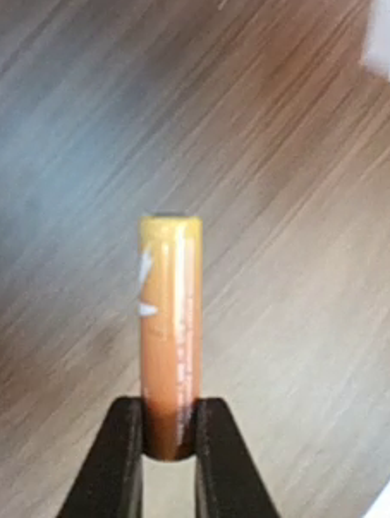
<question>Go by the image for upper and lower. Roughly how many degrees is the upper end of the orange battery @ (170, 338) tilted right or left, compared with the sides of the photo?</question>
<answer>0°</answer>
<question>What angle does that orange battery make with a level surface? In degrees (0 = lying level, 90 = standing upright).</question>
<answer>14°</answer>
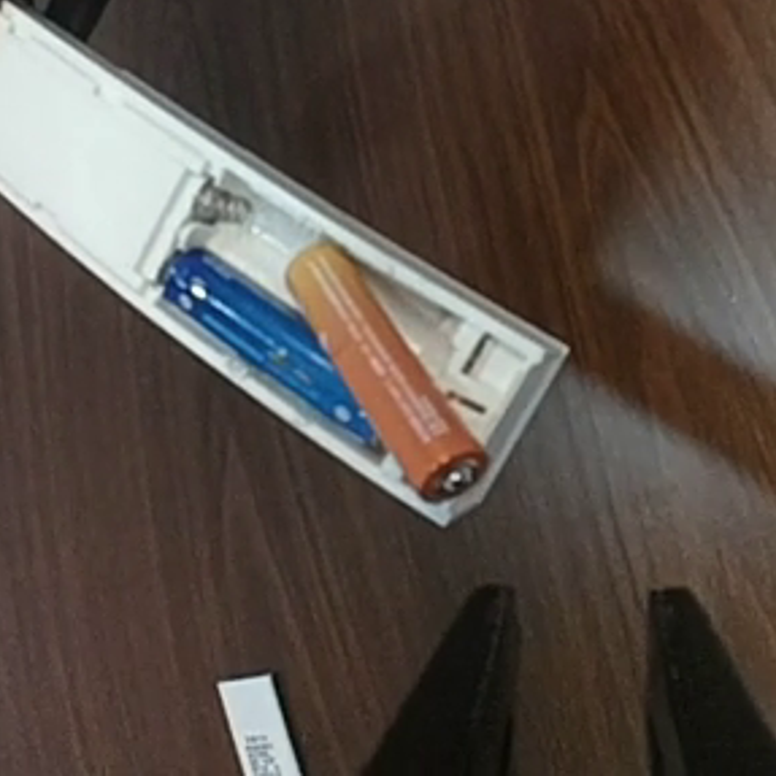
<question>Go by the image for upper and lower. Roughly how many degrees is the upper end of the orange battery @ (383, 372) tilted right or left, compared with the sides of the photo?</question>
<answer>32° left</answer>
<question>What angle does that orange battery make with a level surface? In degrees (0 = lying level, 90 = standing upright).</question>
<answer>6°</answer>
